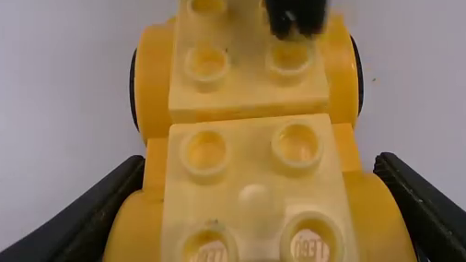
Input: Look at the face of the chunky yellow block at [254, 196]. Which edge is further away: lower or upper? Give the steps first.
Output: Normal (right, down, forward): [-0.09, -0.41, -0.91]
Result: Upper.
